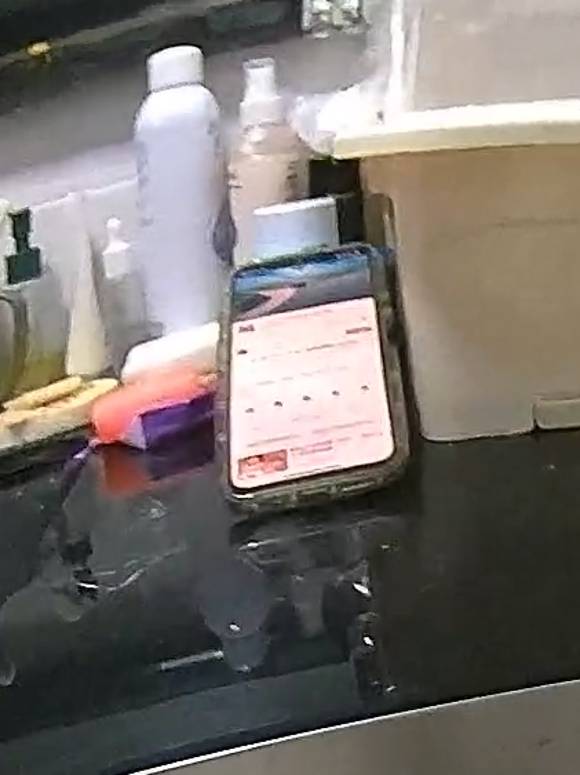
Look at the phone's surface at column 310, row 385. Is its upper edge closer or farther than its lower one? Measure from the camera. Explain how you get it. Normal (right, down, forward): (-0.14, -0.72, -0.68)
Result: farther
